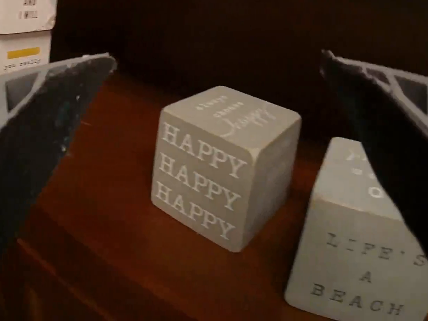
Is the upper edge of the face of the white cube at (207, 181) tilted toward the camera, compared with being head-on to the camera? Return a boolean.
True
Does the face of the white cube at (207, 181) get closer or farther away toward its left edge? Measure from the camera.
Farther away
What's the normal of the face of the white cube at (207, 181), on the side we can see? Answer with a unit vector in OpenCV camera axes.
(-0.57, 0.37, -0.74)
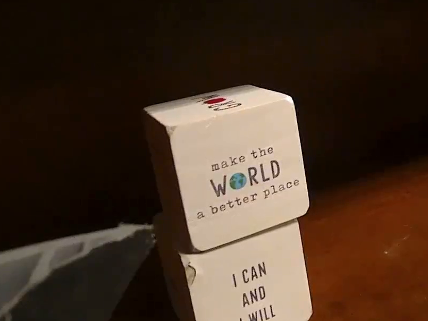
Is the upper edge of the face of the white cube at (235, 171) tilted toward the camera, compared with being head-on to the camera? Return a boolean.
True
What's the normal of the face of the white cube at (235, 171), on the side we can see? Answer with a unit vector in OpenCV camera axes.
(0.32, 0.22, -0.92)
